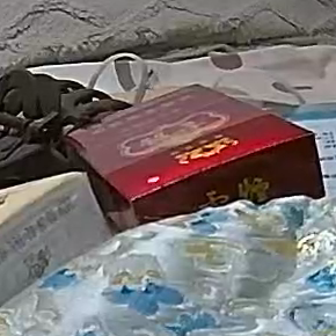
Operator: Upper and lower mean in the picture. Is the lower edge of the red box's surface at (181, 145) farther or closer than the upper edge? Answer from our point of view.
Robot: closer
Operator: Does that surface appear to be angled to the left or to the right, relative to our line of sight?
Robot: left
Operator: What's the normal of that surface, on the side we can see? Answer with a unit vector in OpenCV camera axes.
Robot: x=-0.27, y=-0.89, z=-0.38
